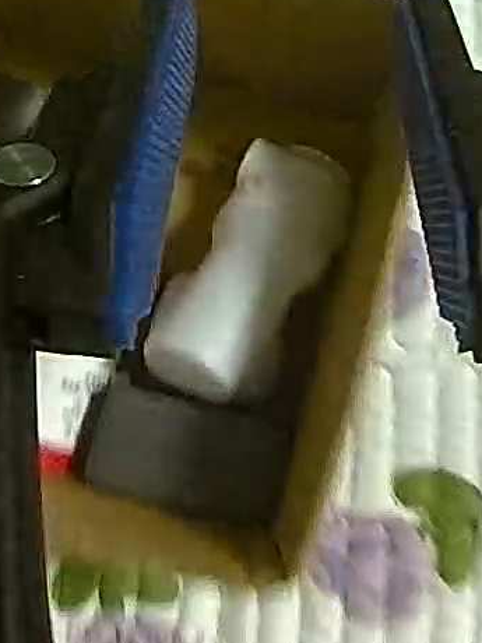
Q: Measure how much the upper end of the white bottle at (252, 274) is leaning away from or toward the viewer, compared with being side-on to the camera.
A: 20° away from the viewer
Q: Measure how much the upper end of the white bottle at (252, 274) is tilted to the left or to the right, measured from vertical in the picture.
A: 29° to the right
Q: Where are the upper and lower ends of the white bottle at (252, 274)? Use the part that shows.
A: (319, 152) and (183, 394)
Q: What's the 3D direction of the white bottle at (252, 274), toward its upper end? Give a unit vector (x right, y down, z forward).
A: (0.44, -0.85, 0.29)
